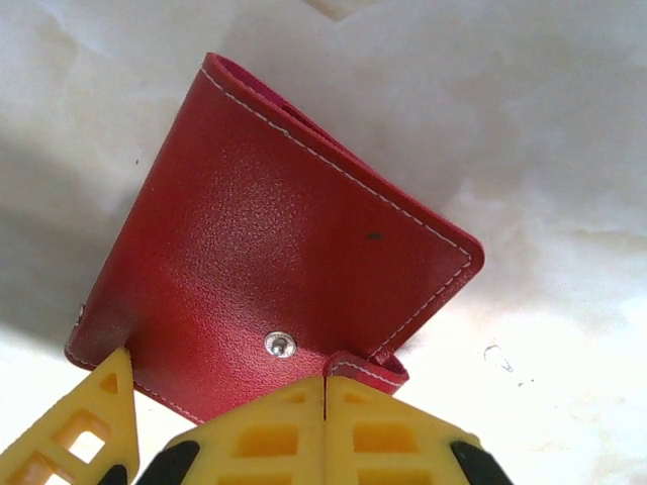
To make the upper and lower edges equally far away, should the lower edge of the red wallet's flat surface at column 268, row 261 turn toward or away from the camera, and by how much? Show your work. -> Normal (right, down, forward): (-0.14, 0.42, -0.90)
Result: Turn it toward the camera by 29 degrees
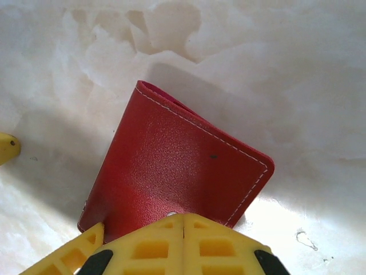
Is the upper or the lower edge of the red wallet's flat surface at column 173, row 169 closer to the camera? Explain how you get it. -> Normal (right, down, forward): (-0.34, 0.21, -0.92)
Result: Upper
